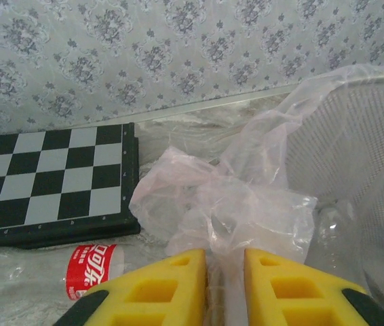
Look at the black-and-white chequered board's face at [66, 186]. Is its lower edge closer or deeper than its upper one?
Closer
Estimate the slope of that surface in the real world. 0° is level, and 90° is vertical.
1 deg
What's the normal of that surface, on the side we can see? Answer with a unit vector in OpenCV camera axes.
x=-0.02, y=-0.56, z=-0.83
